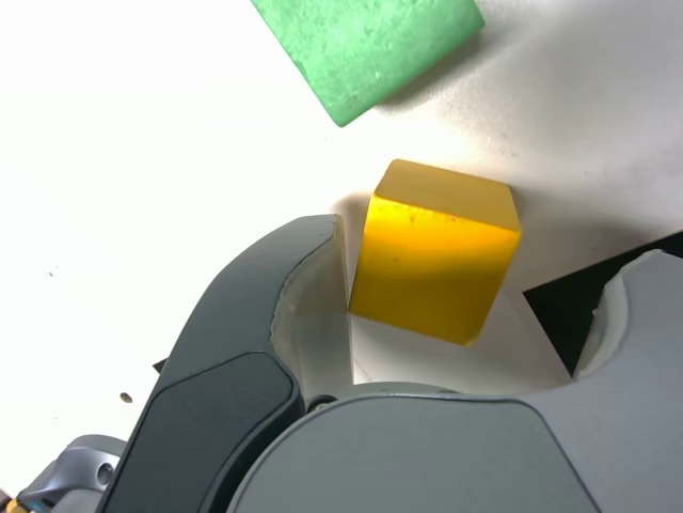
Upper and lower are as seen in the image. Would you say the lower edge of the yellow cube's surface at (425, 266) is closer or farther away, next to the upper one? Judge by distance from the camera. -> Farther away.
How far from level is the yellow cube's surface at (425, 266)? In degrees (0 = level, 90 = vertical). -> 5°.
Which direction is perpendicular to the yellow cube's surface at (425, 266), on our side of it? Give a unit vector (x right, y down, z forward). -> (-0.23, 0.38, -0.90)
